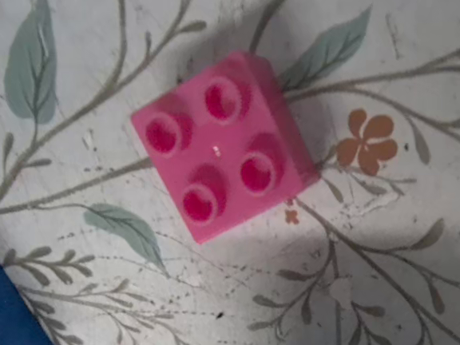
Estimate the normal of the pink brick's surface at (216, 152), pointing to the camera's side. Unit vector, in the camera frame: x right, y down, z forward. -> [-0.34, 0.10, -0.94]
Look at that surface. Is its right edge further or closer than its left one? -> Closer
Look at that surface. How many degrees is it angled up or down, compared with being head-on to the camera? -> Down by 5 deg
